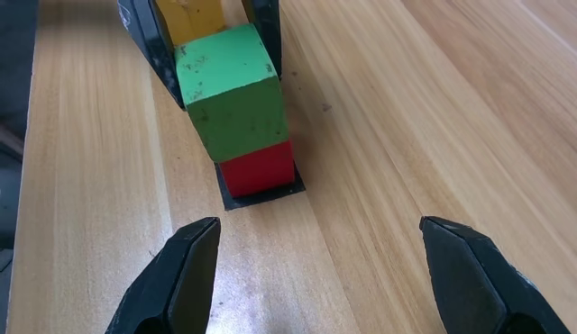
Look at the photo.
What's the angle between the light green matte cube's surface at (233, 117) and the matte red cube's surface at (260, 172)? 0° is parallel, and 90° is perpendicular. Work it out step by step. Normal (right, down, forward): x=0.28, y=0.74, z=-0.61
Other normal: x=0.27, y=0.76, z=-0.60
Result: 2 degrees
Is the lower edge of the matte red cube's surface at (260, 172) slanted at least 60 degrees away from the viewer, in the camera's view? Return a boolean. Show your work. Normal (right, down, forward): x=0.27, y=0.76, z=-0.60
Result: false
